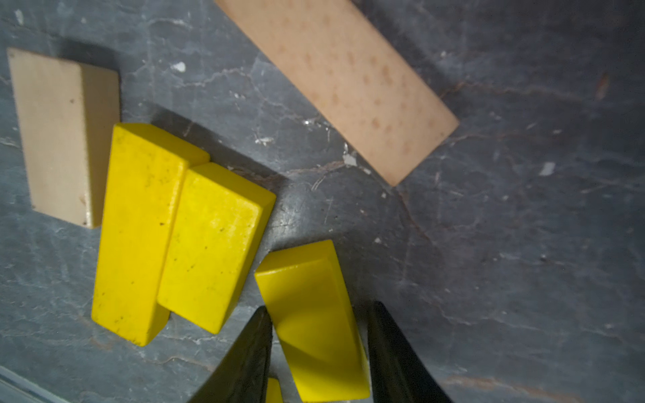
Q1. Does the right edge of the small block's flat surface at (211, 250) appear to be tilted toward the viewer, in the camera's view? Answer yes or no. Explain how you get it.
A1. Normal (right, down, forward): x=-0.14, y=0.30, z=-0.94
Result: yes

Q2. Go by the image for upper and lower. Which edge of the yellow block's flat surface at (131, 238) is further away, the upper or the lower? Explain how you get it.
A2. Normal (right, down, forward): x=-0.13, y=0.30, z=-0.94
Result: lower

